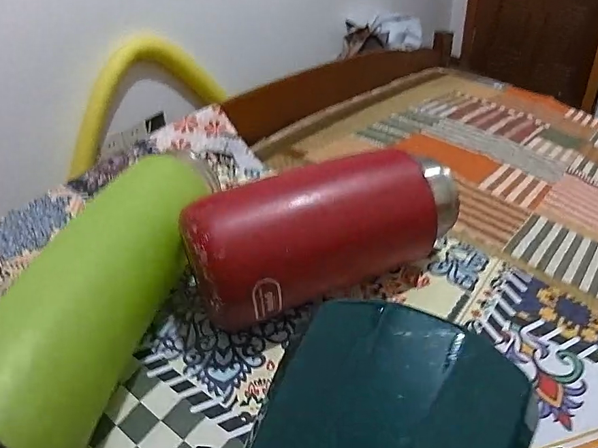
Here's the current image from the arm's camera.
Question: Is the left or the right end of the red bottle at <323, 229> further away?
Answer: The right end.

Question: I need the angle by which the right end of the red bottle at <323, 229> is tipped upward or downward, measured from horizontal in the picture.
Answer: Upward by 20°.

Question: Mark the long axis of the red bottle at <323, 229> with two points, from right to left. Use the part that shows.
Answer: <455, 186> and <195, 281>

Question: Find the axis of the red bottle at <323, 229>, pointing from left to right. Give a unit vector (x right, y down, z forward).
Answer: [0.90, -0.32, 0.29]

